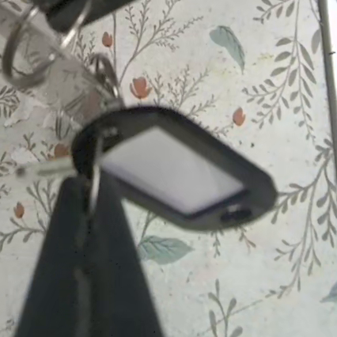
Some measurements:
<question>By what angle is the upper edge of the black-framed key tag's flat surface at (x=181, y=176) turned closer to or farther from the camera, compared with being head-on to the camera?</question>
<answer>closer by 61°</answer>
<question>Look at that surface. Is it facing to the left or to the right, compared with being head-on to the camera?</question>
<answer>right</answer>
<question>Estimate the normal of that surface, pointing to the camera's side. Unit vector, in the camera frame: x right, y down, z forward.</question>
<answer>(0.14, 0.86, -0.50)</answer>
